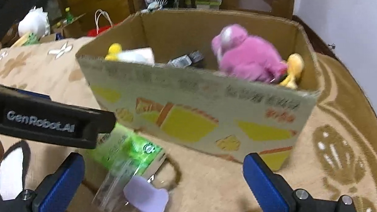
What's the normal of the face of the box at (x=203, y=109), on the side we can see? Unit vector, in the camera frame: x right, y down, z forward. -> x=-0.37, y=0.69, z=-0.63
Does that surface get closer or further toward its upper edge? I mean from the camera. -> Closer
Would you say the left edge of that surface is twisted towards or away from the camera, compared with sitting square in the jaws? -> Away from the camera
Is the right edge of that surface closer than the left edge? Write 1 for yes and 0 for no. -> 1
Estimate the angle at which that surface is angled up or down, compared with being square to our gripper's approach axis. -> 34° down
